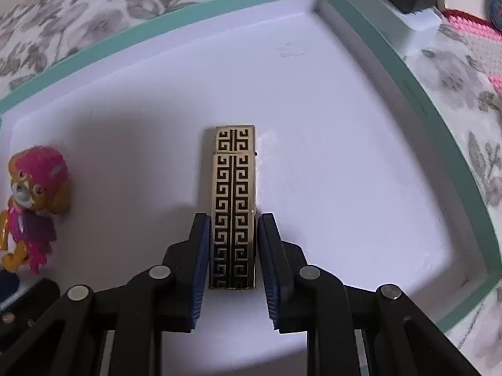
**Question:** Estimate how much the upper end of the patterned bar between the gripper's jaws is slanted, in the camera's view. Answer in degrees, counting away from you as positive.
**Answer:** 11

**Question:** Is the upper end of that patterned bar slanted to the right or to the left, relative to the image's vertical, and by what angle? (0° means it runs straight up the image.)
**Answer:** right by 1°

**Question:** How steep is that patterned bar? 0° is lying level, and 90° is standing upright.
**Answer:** 2°

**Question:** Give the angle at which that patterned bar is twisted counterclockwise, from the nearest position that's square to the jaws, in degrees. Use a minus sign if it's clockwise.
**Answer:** -1

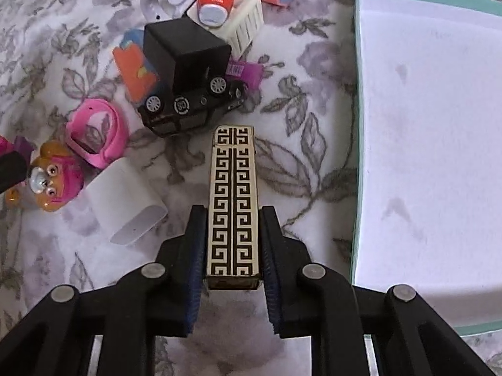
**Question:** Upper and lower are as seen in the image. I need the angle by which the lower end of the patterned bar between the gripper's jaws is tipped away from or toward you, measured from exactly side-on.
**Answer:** toward by 37°

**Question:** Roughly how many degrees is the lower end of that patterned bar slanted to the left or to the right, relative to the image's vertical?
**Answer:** right by 1°

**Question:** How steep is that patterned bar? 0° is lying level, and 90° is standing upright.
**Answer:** 23°

